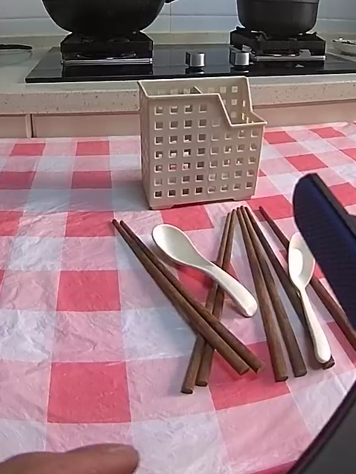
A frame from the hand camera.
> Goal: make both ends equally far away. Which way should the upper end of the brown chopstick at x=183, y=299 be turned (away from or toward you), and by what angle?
turn it toward me by 42°
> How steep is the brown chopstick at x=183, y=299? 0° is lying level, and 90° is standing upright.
3°
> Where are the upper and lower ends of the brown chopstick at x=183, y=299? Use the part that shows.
x=114, y=219 and x=255, y=373
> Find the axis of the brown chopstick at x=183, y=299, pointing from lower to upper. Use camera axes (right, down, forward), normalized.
x=-0.50, y=-0.48, z=0.72
